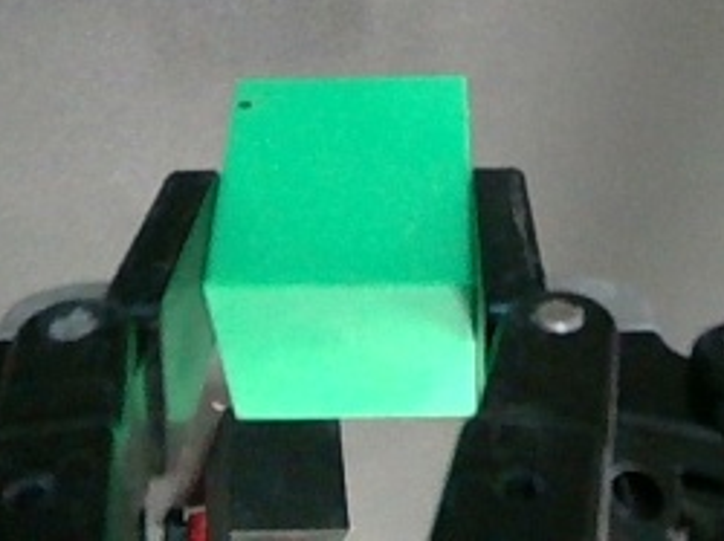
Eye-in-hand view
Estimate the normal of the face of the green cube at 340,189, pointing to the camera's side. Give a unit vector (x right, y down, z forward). [-0.02, -0.57, -0.82]
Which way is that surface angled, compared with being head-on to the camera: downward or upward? Up.
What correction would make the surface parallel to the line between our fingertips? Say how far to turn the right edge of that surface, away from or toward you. Turn it 2 degrees toward me.
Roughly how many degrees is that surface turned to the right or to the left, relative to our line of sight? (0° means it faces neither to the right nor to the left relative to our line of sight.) 3 degrees left.
